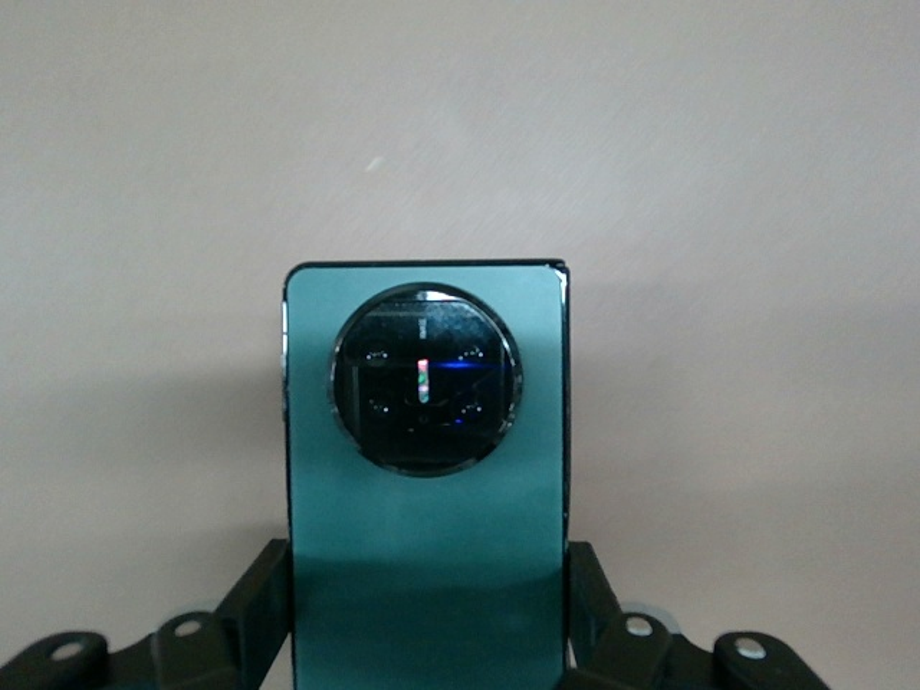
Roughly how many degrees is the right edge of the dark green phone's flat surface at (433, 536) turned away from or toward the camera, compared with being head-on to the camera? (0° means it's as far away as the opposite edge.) 3 deg toward
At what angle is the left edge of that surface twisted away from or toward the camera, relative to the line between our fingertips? 1 deg toward
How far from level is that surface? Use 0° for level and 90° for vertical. 4 deg
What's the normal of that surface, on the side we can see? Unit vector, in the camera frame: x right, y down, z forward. (0.00, 0.03, -1.00)
